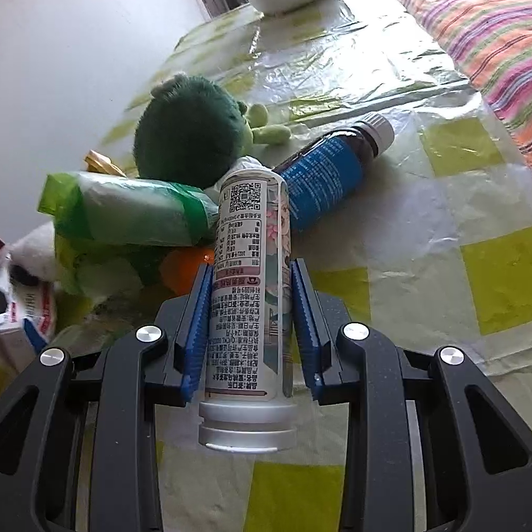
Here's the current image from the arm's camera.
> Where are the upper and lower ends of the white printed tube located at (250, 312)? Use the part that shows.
(254, 166) and (246, 454)
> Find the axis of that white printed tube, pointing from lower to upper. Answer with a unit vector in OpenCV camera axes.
(0.00, -0.92, 0.39)
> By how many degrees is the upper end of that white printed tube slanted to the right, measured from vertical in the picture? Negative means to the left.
2
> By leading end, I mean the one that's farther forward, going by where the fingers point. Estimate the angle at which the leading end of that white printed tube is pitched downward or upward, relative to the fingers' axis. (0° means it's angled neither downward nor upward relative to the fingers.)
40 degrees up
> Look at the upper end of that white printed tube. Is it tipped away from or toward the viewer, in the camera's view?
Away
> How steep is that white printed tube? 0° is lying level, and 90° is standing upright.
9 degrees
